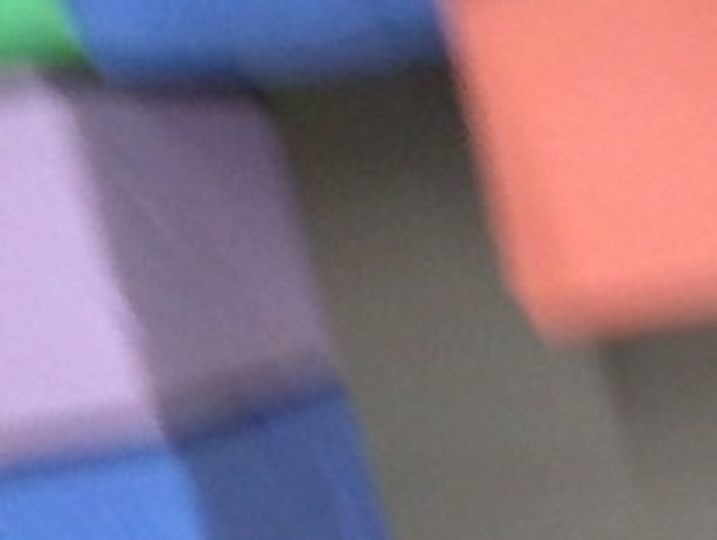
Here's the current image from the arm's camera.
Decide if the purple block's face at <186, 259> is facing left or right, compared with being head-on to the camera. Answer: right
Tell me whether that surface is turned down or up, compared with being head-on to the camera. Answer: up
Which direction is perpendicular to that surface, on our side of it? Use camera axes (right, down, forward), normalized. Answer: [0.88, -0.17, -0.45]
